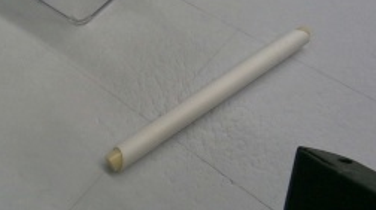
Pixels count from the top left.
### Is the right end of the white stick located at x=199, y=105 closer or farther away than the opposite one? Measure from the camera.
Farther away.

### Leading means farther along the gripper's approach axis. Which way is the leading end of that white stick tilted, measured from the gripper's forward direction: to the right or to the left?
Right.

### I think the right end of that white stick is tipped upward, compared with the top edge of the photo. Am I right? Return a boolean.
True

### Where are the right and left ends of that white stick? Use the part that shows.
x=308, y=31 and x=109, y=165

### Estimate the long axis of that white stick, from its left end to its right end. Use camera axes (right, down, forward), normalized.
[0.73, -0.50, 0.47]

